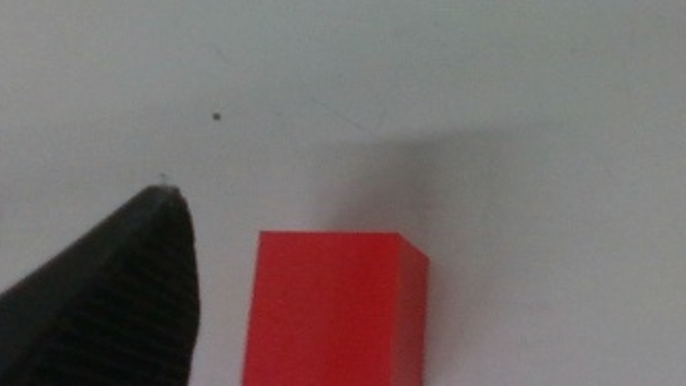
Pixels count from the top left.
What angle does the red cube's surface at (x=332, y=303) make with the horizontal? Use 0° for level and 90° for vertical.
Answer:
4 degrees
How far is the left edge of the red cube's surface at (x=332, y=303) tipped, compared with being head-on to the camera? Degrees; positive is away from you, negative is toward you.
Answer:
14
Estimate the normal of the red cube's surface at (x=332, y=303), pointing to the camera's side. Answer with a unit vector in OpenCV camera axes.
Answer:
(-0.23, -0.21, -0.95)
